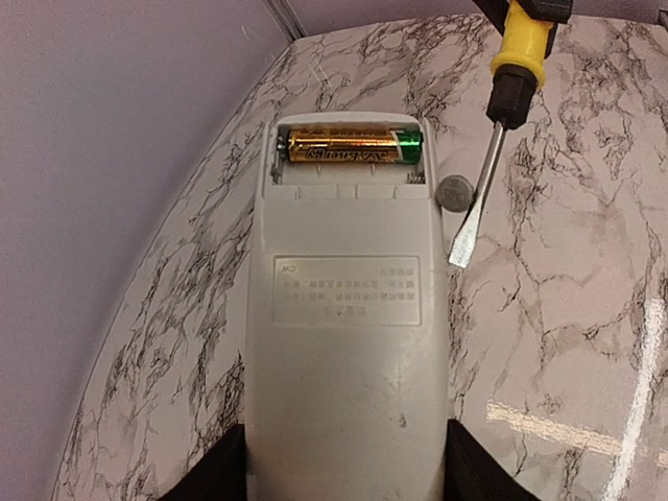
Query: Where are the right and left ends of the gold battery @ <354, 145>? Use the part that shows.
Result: <421, 149> and <286, 145>
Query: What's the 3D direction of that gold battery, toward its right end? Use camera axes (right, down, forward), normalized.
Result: x=1.00, y=0.03, z=-0.05
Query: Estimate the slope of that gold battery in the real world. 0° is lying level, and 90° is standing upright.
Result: 24°
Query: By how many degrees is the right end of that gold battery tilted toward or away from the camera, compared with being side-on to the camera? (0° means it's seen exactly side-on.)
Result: 0°
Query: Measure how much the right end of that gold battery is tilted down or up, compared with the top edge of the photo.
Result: 2° down
